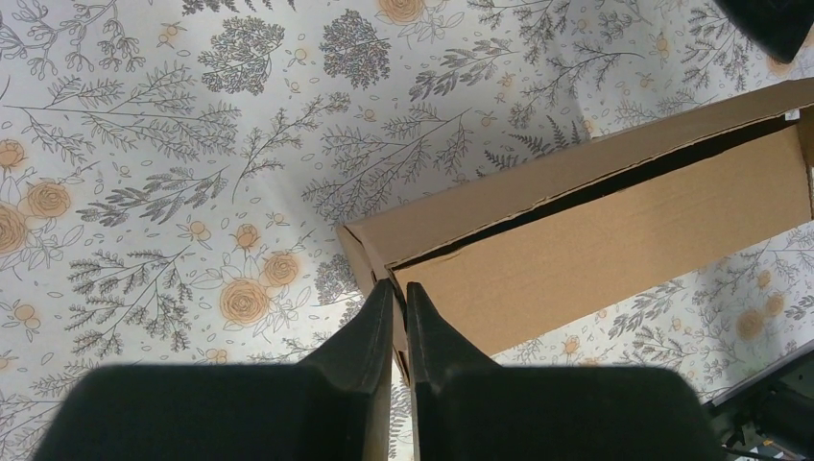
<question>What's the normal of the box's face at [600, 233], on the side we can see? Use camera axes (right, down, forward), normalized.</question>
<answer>x=0.24, y=0.14, z=-0.96</answer>
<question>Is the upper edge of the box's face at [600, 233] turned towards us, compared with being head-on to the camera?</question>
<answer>Yes</answer>
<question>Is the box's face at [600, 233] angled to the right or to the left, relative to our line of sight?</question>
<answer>To the right</answer>
